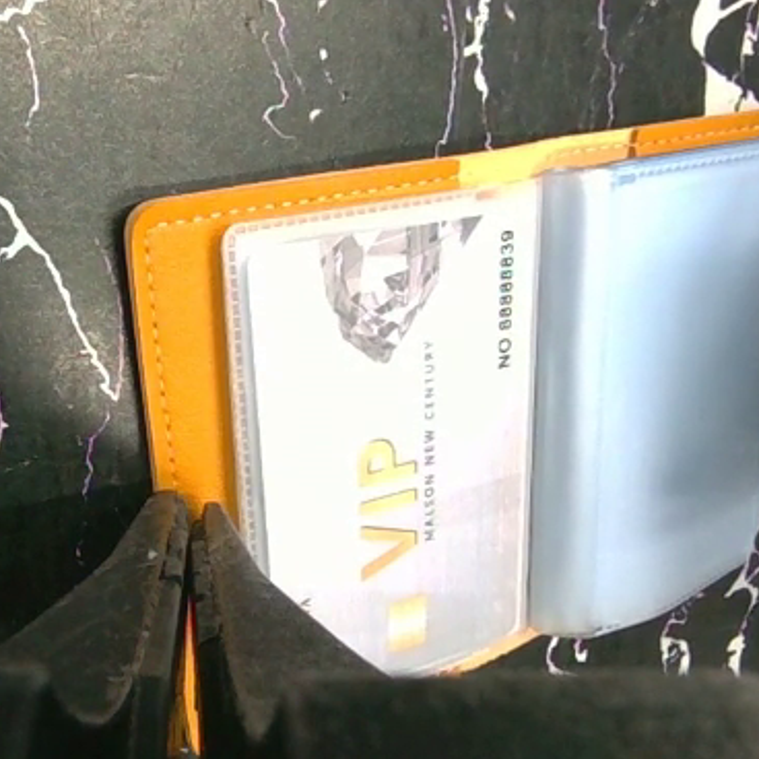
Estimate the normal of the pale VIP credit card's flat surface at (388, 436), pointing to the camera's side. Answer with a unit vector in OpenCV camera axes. (0.54, 0.22, -0.82)
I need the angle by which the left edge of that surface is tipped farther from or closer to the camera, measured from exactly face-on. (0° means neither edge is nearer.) 34° closer to the camera
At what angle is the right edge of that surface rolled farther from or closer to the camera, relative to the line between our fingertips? 21° farther from the camera
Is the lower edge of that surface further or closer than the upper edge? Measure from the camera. further
